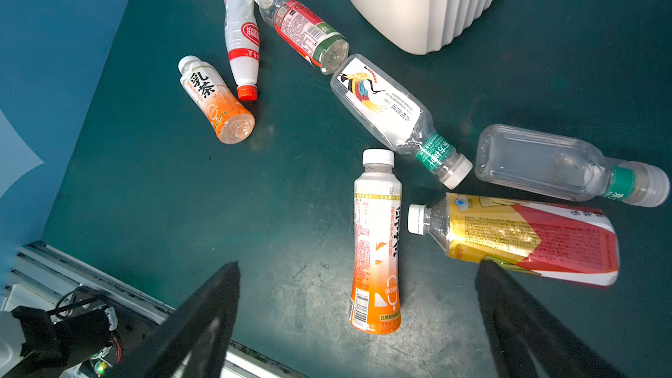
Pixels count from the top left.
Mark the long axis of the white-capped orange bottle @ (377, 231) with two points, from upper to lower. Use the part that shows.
(379, 149) and (375, 333)

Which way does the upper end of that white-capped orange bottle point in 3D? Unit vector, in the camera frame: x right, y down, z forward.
(0.06, -1.00, 0.05)

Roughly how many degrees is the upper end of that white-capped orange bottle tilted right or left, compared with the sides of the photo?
right by 1 deg

